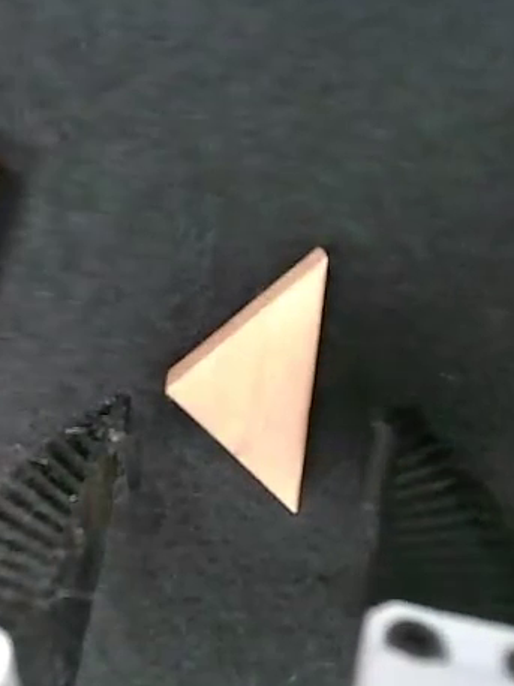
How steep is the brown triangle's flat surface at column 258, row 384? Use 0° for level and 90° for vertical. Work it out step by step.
Normal (right, down, forward): (0.10, 0.41, -0.91)
Up: (0.08, 0.42, -0.90)
Result: 1 degree
